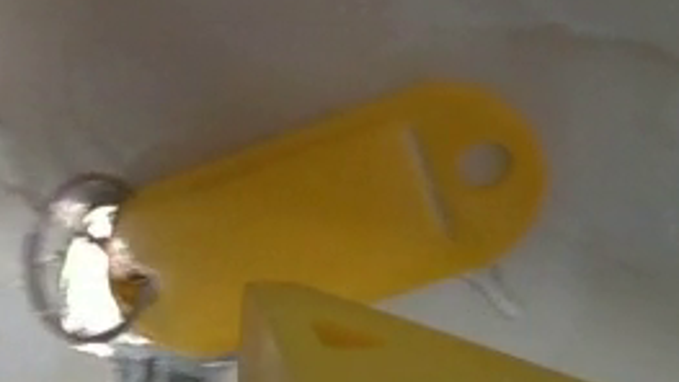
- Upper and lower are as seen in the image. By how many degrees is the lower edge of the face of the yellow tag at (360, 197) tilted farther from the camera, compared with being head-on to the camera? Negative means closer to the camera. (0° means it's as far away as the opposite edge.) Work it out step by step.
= Normal (right, down, forward): (0.10, 0.41, -0.91)
Result: 25
